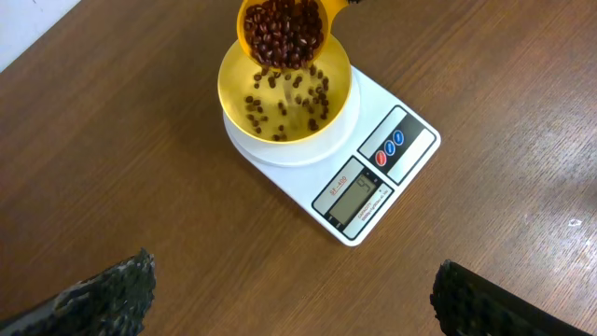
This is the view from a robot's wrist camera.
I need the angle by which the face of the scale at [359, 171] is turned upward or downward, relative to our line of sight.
up by 9°
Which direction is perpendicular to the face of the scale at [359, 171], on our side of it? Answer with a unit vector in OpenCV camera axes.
x=0.01, y=-0.16, z=-0.99
